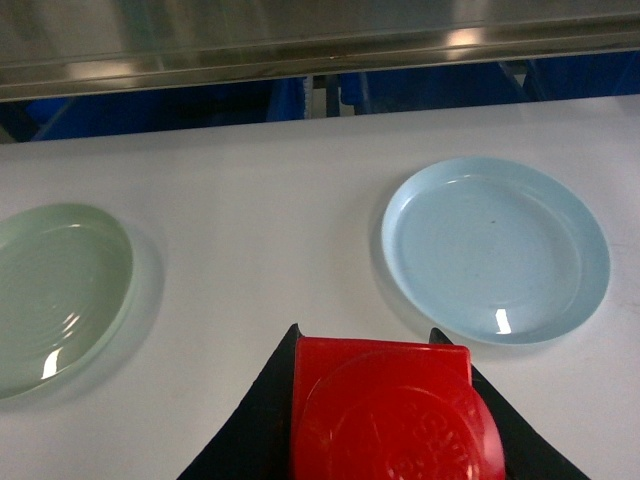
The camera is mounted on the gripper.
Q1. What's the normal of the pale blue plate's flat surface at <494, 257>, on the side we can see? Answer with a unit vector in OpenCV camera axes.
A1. (-0.07, -0.53, -0.85)

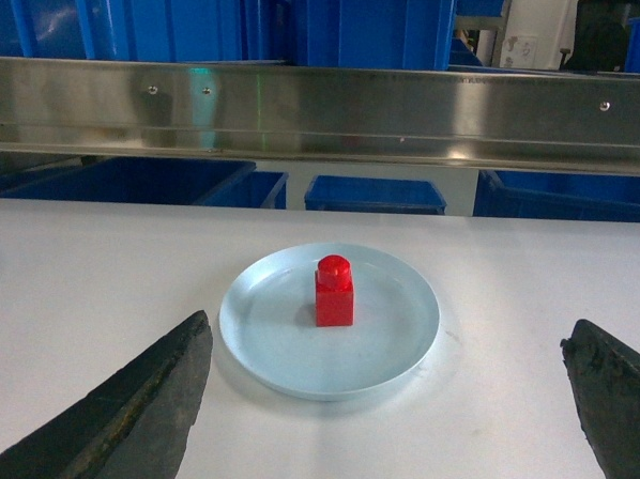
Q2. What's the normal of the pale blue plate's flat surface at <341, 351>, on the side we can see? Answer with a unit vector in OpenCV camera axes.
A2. (-0.03, -0.82, -0.57)

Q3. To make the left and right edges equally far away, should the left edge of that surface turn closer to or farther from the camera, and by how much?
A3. 0 degrees

